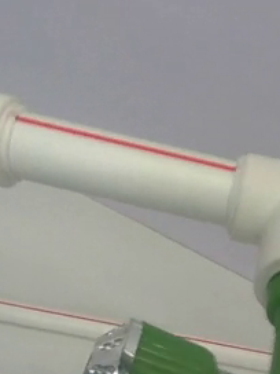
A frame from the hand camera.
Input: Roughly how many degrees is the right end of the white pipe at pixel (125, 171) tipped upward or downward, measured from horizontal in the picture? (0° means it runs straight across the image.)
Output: 14° down
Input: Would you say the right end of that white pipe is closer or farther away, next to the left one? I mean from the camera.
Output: Closer
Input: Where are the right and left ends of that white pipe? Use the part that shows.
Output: (230, 198) and (10, 143)
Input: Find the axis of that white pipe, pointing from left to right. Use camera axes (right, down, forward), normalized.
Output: (0.97, 0.22, -0.14)
